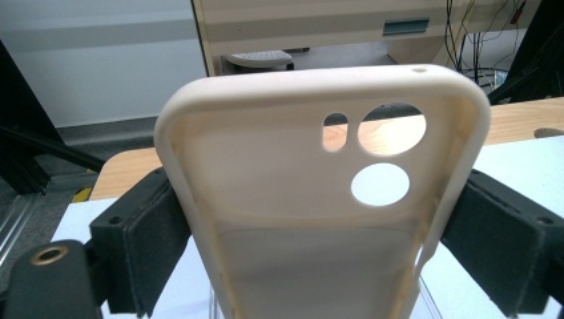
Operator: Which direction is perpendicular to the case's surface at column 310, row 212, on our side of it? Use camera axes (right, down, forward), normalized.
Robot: (0.00, 0.51, -0.86)
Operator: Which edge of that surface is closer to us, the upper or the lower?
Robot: upper
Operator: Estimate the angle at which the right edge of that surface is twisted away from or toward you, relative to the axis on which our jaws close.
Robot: 0 degrees
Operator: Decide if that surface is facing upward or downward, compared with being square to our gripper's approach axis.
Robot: down
